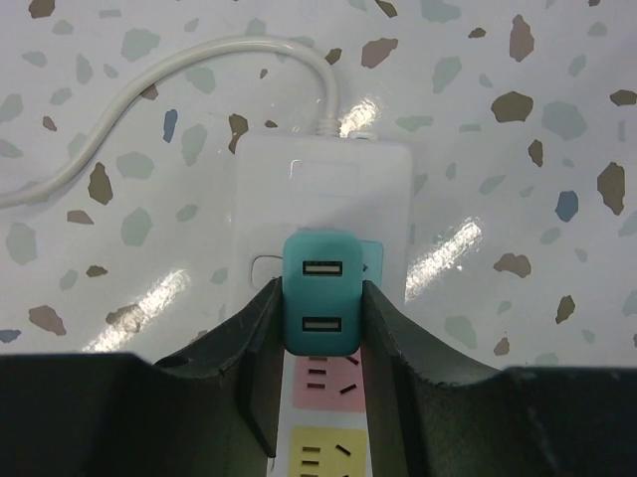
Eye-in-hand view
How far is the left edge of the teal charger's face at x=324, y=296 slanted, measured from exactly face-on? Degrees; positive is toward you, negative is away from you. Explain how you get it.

Normal (right, down, forward): x=-0.04, y=-0.11, z=-0.99
Result: -2

